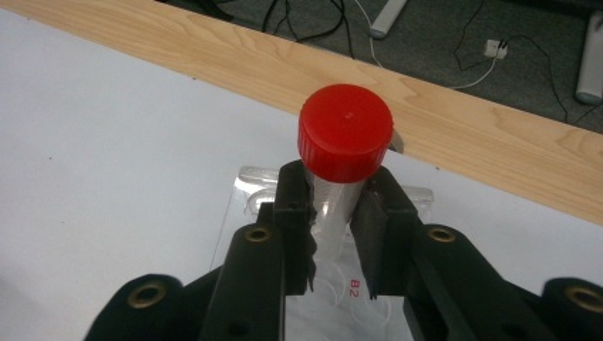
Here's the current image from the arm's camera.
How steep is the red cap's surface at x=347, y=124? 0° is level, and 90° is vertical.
2 degrees
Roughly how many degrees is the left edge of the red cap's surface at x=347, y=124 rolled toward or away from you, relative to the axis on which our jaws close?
Toward by 1 degree
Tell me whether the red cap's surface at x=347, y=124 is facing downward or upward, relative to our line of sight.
Up
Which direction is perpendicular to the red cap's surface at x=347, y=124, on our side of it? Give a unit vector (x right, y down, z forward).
x=0.03, y=-0.50, z=-0.87
